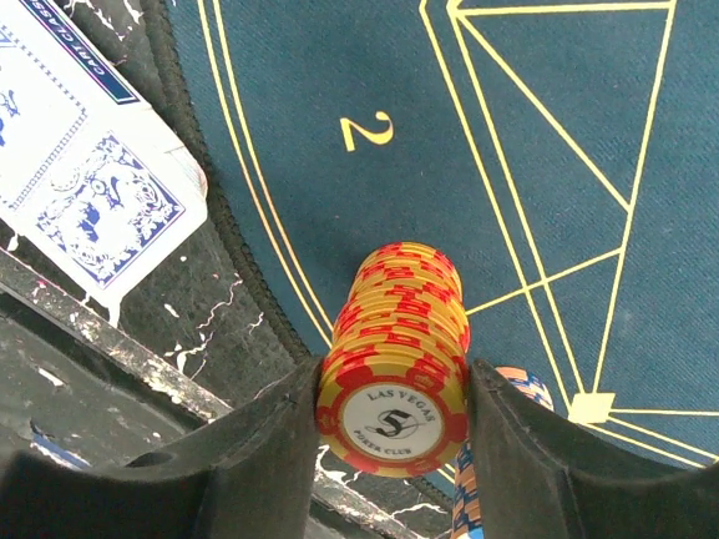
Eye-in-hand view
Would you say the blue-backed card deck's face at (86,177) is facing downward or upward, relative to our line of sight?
Down.
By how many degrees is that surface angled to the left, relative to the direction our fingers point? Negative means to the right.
7
